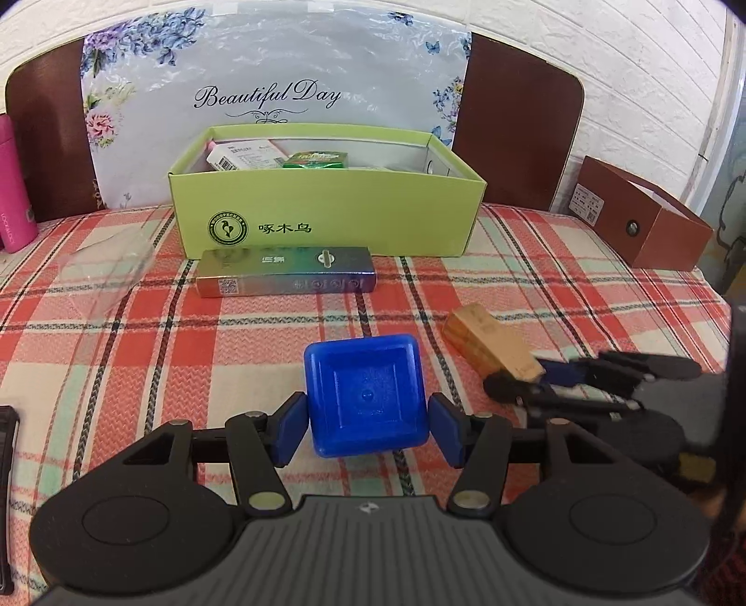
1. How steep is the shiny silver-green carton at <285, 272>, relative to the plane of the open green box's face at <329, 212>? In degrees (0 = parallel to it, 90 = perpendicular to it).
2 degrees
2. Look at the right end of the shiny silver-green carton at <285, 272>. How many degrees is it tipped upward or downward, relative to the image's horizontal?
upward by 2 degrees
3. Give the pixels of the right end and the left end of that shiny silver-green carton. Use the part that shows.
<375, 269> and <195, 276>
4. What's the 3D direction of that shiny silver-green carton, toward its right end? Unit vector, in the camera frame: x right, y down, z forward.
(0.96, -0.04, 0.26)
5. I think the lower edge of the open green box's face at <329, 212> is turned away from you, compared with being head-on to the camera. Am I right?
yes
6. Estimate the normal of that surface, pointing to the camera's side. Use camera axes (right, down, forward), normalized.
(0.17, 0.71, -0.69)
